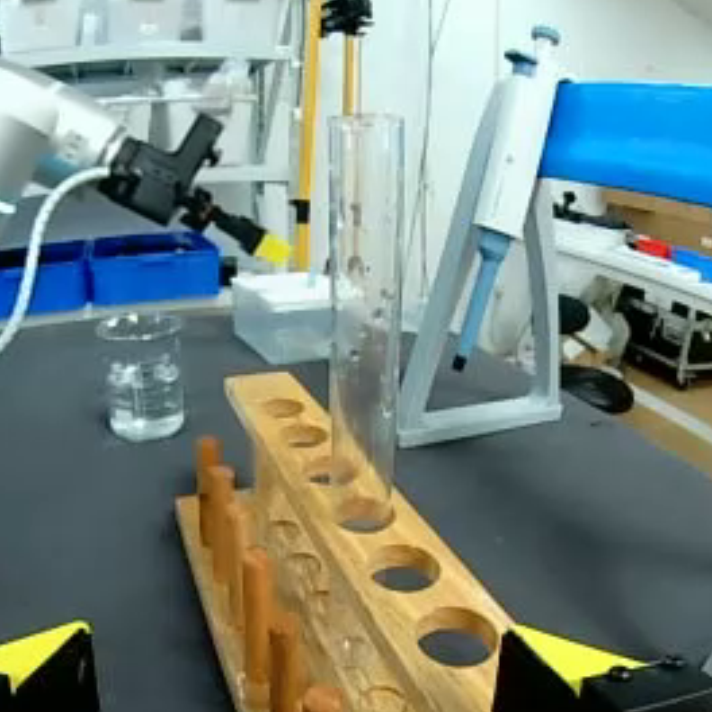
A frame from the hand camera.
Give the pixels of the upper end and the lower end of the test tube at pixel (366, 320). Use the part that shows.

(365, 114) and (361, 527)

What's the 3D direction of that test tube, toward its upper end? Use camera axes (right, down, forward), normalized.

x=0.01, y=-0.94, z=-0.34

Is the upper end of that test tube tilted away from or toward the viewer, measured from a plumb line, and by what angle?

Toward by 1 degree.

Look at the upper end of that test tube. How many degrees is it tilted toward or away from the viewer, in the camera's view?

Toward by 19 degrees.

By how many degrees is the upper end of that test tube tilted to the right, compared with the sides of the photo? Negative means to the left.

0

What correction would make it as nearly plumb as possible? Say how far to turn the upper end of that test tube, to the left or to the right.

Turn it right by 3 degrees.

